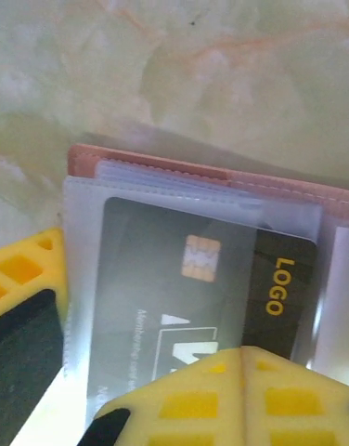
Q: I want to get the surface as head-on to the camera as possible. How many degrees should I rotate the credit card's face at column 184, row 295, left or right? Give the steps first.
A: Normal (right, down, forward): (-0.44, 0.16, -0.88)
Result: Turn it right by 26°.
